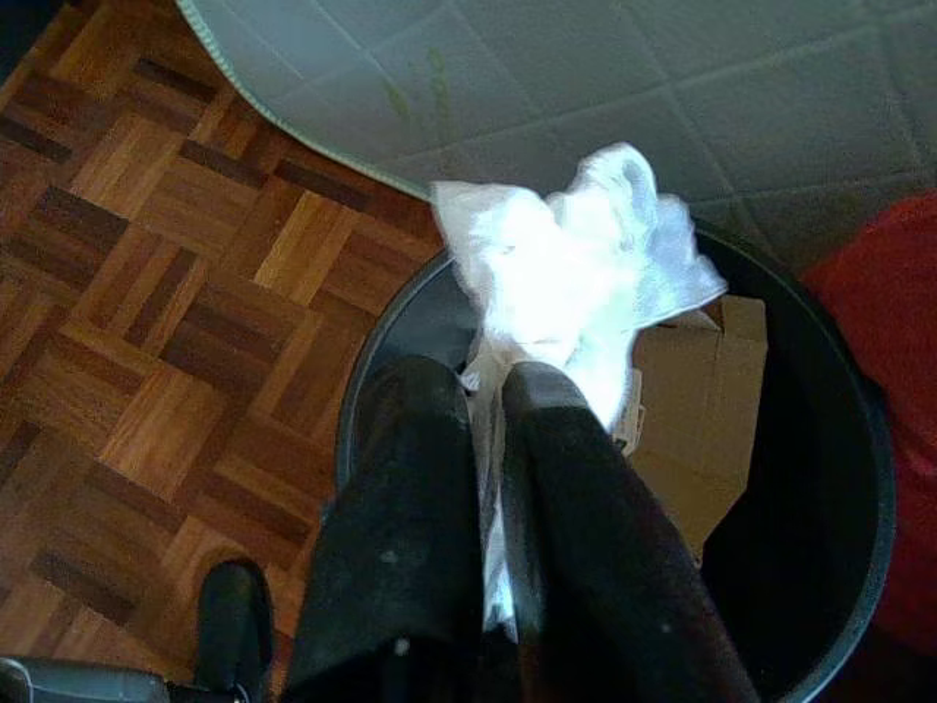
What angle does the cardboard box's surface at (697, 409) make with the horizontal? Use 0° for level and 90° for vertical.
50 degrees
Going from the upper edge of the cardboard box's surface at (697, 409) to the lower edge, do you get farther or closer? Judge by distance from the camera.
farther
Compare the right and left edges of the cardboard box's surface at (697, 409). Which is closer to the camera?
the right edge
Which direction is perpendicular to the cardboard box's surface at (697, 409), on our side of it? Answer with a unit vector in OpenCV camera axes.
[-0.76, 0.16, -0.63]
